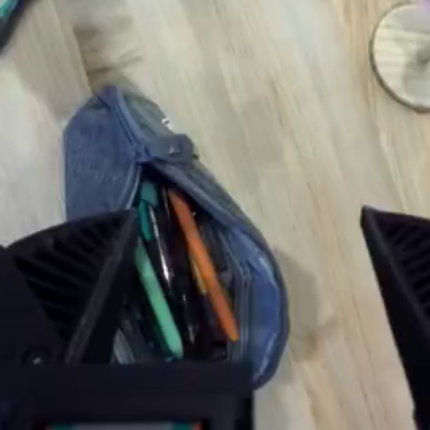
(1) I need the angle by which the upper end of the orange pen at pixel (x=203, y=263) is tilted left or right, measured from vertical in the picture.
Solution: 22 degrees left
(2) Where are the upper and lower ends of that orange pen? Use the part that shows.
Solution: (x=173, y=188) and (x=235, y=340)
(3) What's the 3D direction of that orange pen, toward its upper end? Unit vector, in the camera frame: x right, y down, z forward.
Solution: (-0.38, -0.92, -0.05)
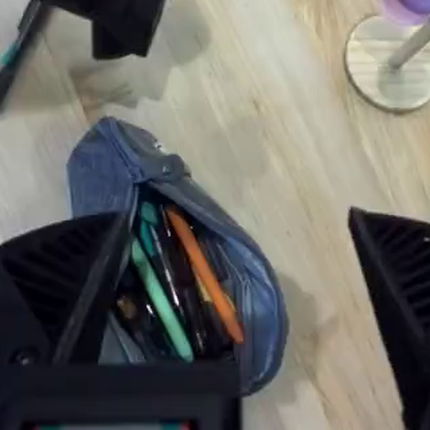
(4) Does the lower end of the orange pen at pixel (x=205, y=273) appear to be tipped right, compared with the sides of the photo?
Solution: yes
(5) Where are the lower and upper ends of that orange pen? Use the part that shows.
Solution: (x=241, y=342) and (x=169, y=206)
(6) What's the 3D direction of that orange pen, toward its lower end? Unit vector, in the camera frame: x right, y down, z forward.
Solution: (0.47, 0.88, -0.01)
